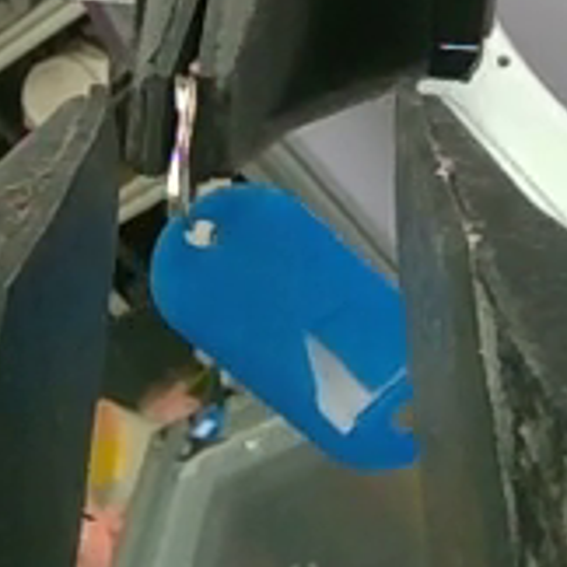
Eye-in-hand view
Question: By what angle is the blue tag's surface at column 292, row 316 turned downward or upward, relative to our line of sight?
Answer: 3° down

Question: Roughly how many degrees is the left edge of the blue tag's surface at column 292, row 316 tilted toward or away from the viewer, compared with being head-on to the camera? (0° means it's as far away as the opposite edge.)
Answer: 3° toward

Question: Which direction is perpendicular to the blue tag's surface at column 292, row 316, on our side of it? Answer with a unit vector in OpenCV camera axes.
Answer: [0.04, 0.03, -1.00]

